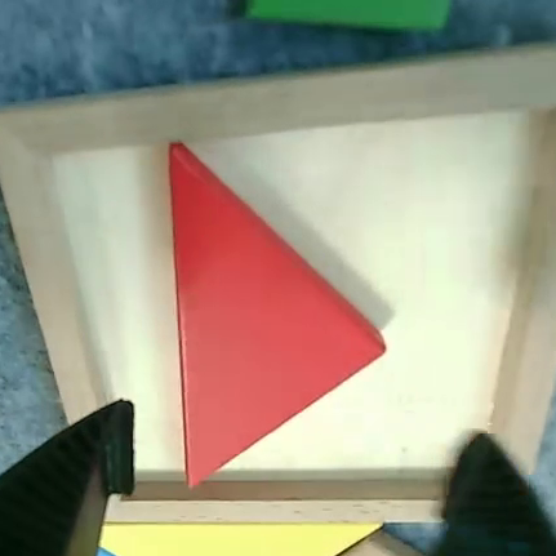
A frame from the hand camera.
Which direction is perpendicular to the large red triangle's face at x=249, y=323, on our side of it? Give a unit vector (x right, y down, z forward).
[0.06, 0.44, -0.90]

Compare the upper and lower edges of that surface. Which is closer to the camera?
the upper edge

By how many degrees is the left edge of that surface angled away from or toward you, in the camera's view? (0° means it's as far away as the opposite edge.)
toward me by 1 deg

